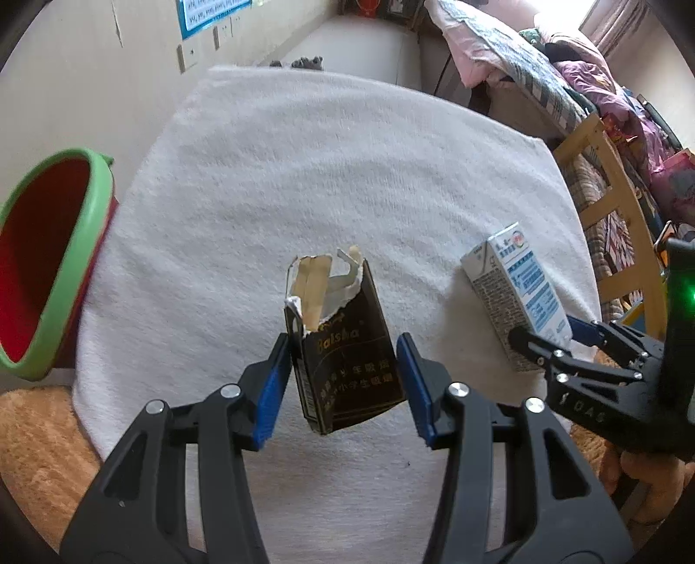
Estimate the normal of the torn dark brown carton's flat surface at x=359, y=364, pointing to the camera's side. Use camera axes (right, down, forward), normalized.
x=0.06, y=0.02, z=-1.00

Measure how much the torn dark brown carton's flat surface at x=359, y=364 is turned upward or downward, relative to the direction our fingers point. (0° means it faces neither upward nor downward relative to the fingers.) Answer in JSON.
{"direction": "up", "degrees": 16}

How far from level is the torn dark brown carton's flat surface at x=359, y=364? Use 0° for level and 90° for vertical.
20°.

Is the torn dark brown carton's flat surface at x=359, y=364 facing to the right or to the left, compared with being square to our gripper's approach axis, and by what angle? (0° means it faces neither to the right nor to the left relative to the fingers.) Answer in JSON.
{"direction": "right", "degrees": 2}

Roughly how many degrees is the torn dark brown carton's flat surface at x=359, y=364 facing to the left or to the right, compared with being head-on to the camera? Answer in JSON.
{"direction": "right", "degrees": 6}

